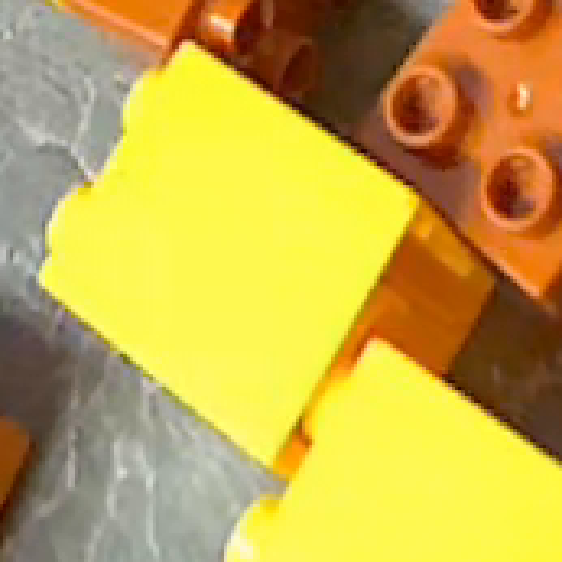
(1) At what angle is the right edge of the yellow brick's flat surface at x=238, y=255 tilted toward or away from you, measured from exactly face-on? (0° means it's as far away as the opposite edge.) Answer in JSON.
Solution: {"direction": "toward", "degrees": 24}
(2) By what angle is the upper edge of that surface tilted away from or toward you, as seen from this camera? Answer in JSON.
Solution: {"direction": "away", "degrees": 18}
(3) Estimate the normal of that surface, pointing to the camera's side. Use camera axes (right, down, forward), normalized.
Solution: x=-0.37, y=-0.27, z=-0.89
